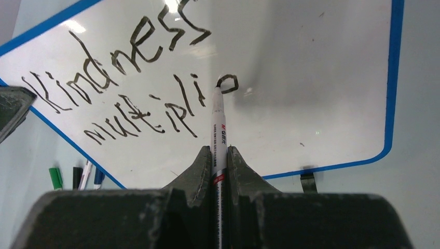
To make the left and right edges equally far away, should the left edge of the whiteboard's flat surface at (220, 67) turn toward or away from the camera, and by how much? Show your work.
Normal (right, down, forward): x=-0.13, y=0.65, z=-0.75
Result: Turn it 8° toward the camera.

